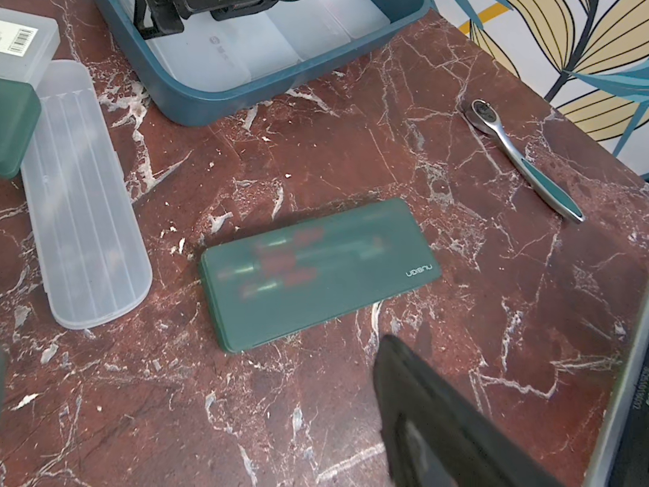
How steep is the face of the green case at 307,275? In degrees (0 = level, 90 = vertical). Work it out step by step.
Normal (right, down, forward): [0.48, -0.25, -0.84]
Up: [0.46, -0.32, -0.83]
Result: 4 degrees
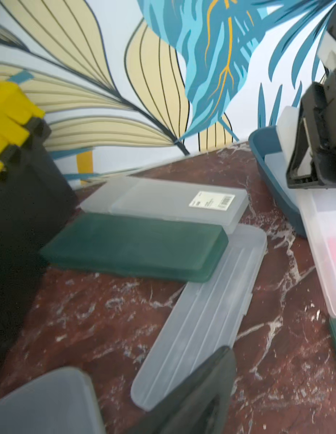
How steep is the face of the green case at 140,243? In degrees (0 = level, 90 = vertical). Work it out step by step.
Normal (right, down, forward): [-0.36, -0.69, -0.63]
Up: [-0.27, -0.69, -0.67]
Result: 6 degrees
